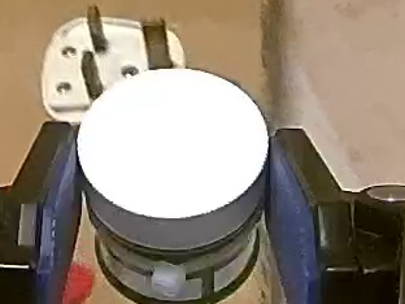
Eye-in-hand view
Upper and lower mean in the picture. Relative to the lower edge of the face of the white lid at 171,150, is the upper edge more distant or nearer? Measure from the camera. more distant
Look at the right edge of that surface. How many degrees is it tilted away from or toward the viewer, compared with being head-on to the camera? toward the viewer by 4°
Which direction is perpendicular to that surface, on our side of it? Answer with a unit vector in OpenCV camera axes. x=-0.03, y=-0.61, z=-0.79
